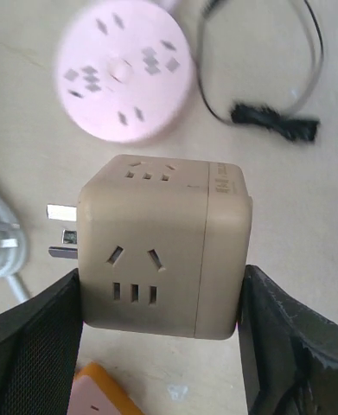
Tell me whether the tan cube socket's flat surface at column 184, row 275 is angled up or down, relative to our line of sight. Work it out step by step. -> Normal (right, down, forward): (-0.10, 0.32, -0.94)
Result: down
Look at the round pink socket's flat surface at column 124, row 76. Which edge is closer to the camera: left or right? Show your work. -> Normal (right, down, forward): (-0.22, 0.08, -0.97)
Result: right
